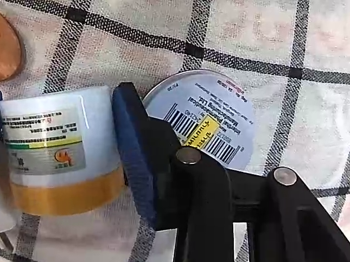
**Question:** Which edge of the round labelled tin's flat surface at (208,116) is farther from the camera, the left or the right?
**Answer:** the right edge

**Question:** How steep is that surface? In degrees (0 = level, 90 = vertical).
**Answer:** 1 degree

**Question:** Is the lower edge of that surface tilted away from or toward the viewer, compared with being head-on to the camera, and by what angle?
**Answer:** away from the viewer by 10 degrees

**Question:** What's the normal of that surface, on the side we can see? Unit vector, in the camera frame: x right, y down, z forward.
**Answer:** [0.23, 0.21, -0.95]

